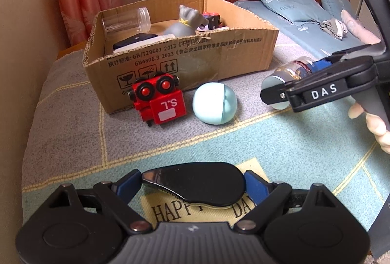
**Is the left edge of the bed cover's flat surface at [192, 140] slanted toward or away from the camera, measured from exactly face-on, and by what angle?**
1° toward

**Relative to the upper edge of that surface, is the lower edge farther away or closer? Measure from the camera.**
Closer

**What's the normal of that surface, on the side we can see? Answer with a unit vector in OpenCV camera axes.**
x=0.03, y=-0.56, z=-0.83

